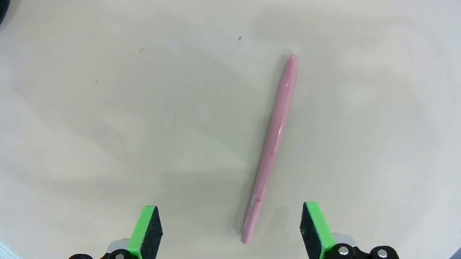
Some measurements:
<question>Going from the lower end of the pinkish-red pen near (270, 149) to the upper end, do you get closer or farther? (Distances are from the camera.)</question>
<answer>closer</answer>
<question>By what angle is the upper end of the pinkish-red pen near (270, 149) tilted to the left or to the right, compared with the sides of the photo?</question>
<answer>right by 15°</answer>
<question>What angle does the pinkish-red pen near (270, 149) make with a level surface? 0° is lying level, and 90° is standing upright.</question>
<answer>2°</answer>
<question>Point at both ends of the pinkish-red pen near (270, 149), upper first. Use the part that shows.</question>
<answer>(293, 55) and (243, 242)</answer>
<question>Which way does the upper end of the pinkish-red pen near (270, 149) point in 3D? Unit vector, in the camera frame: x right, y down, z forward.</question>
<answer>[0.19, -0.93, -0.33]</answer>
